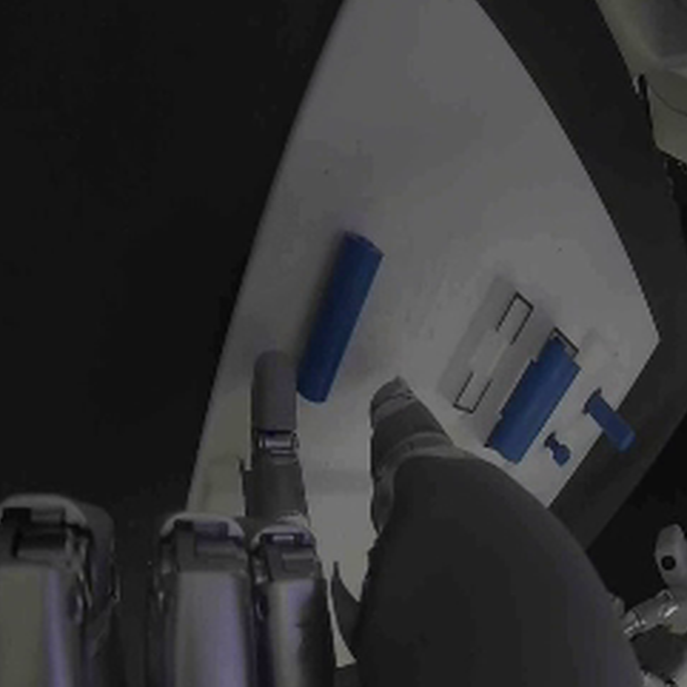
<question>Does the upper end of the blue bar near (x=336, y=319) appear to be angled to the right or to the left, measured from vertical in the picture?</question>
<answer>right</answer>
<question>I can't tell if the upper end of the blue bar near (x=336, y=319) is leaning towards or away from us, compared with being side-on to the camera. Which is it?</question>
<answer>towards</answer>
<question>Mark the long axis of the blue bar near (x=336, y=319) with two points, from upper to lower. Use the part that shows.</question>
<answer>(x=366, y=240) and (x=307, y=398)</answer>
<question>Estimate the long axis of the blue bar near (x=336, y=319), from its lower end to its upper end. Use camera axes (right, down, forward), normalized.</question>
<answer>[0.41, -0.86, -0.29]</answer>
